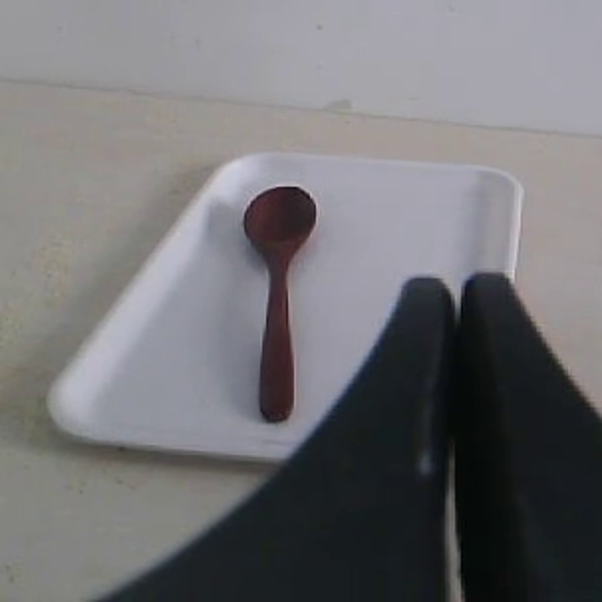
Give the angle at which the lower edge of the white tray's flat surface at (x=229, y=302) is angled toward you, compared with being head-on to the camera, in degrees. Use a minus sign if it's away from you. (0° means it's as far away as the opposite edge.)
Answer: 55
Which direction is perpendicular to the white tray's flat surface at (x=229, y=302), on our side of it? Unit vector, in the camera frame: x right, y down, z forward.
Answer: x=-0.05, y=-0.81, z=-0.58
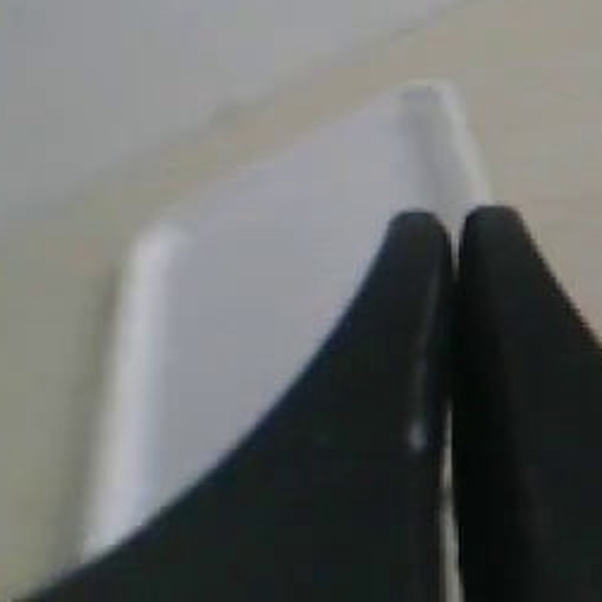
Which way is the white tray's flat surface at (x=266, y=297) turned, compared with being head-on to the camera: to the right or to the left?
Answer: left
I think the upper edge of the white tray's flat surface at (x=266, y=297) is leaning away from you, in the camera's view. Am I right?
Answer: yes
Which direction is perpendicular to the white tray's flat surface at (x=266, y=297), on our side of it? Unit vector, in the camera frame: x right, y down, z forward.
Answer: x=-0.53, y=-0.65, z=-0.54
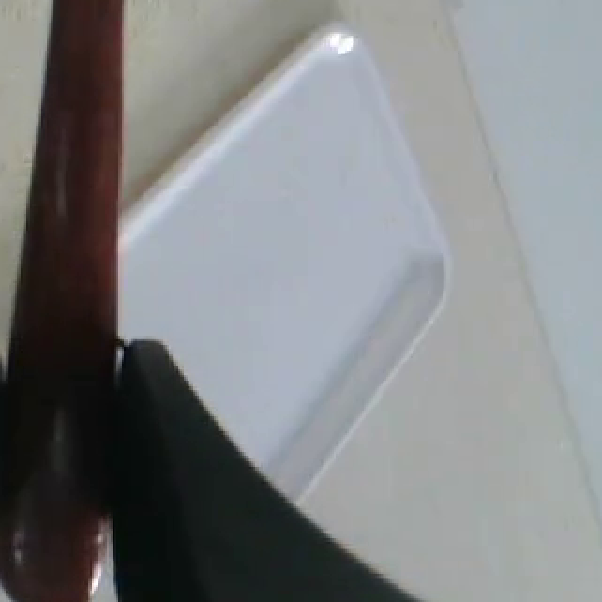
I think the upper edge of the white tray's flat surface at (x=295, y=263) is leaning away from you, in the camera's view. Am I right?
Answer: no
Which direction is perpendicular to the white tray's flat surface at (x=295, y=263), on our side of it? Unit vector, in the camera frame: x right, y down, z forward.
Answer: x=0.78, y=0.15, z=-0.61
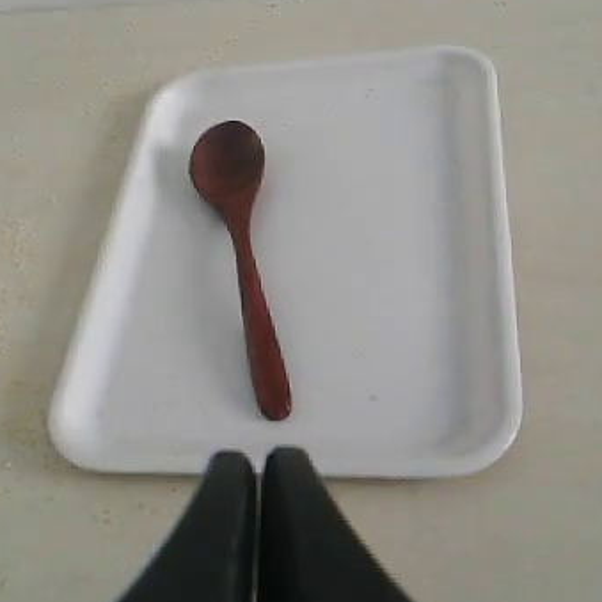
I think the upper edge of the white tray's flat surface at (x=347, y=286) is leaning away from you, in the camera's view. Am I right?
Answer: yes
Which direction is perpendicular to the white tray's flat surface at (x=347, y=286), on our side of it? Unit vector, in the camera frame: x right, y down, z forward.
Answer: x=-0.18, y=-0.62, z=-0.77
